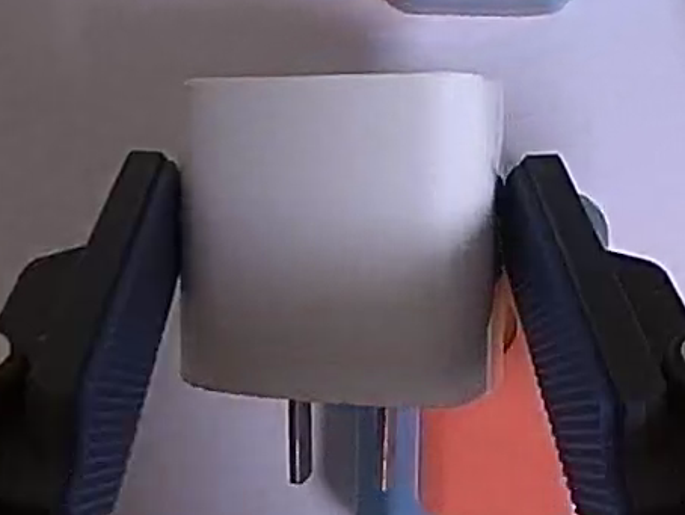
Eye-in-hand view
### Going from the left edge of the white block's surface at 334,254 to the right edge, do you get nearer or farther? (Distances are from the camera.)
nearer

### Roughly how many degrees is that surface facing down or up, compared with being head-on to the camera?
down by 12 deg

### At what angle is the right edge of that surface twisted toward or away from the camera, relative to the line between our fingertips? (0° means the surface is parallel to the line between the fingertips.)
toward the camera by 13 deg

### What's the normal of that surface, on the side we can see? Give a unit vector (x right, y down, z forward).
[-0.21, 0.21, -0.96]

